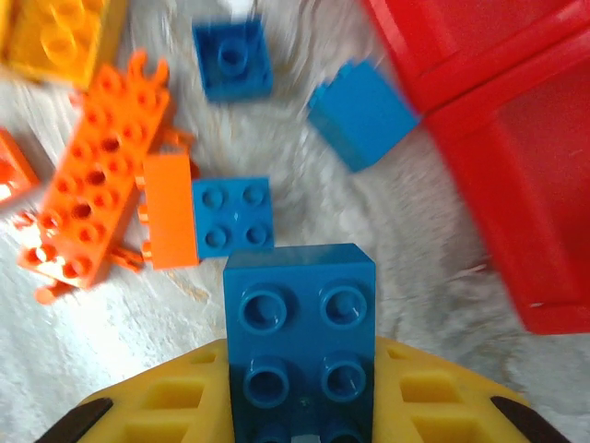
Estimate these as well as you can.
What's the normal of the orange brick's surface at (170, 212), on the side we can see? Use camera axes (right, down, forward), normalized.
[0.10, -0.02, -0.99]
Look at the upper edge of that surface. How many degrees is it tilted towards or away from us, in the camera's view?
3° away.
